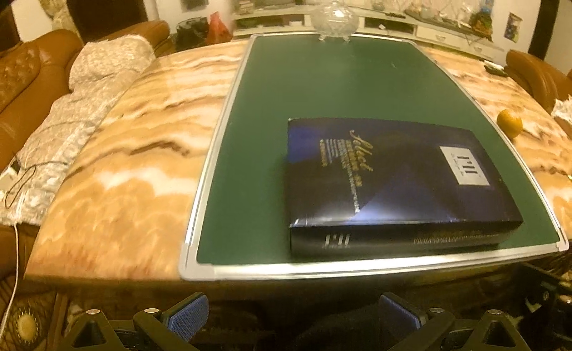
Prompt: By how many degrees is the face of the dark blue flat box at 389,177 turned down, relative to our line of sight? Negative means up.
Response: -45

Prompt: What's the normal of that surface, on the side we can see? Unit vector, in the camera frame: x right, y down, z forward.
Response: [-0.05, -0.70, -0.72]

